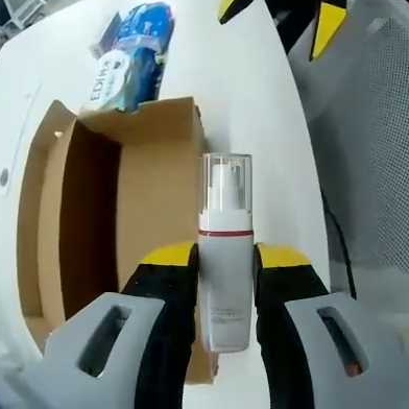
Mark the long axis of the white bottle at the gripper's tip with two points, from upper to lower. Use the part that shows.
column 226, row 153 and column 225, row 352
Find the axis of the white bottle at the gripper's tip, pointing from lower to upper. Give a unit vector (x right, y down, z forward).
(0.01, -1.00, -0.01)
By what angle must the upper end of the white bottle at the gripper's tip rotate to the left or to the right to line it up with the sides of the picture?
0 deg
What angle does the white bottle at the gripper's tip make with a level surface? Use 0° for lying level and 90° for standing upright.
10 deg
